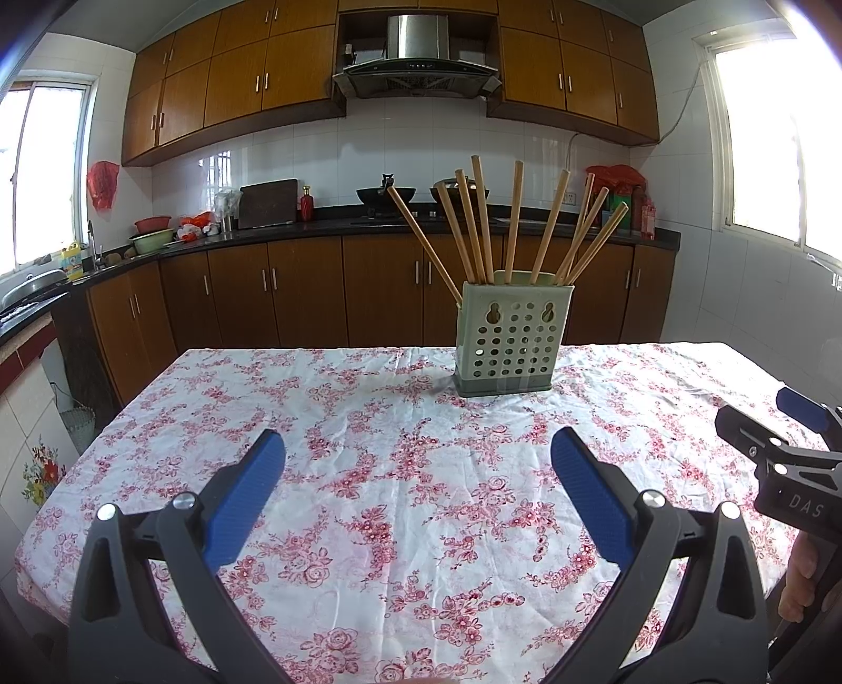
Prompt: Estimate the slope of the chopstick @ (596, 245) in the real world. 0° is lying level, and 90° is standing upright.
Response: 60 deg.

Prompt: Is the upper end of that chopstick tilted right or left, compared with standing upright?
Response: Right.

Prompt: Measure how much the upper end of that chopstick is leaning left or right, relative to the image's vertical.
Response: 36 deg right.

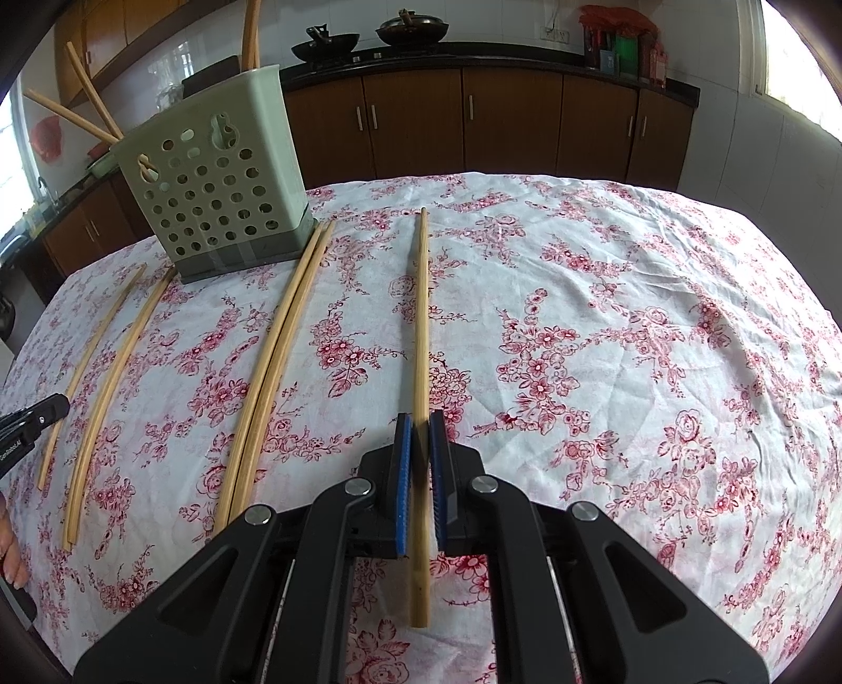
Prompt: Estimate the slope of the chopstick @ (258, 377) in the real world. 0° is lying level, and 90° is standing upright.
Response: 1 deg.

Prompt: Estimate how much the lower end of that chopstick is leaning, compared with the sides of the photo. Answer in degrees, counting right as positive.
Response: -18

